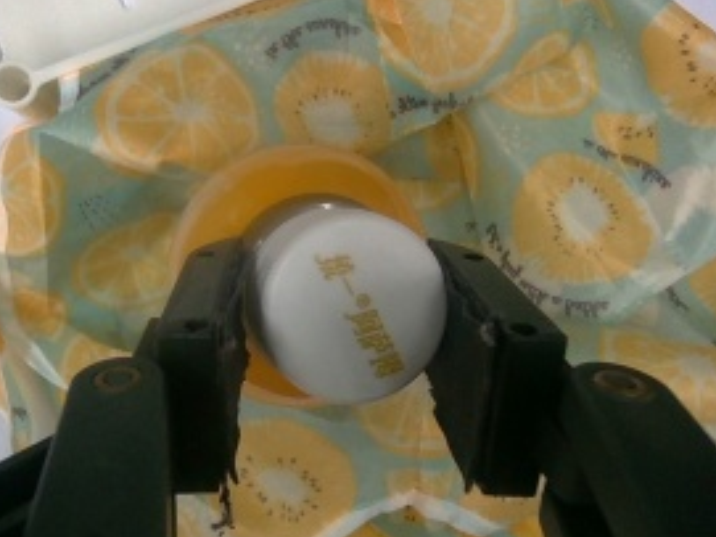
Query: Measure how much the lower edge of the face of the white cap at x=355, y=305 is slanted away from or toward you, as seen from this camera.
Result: away from me by 3 deg
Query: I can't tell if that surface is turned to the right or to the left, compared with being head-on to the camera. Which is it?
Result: to the right
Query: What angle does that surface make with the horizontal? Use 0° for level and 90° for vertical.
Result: 5 deg
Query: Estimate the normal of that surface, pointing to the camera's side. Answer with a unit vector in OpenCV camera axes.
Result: [0.24, -0.01, -0.97]
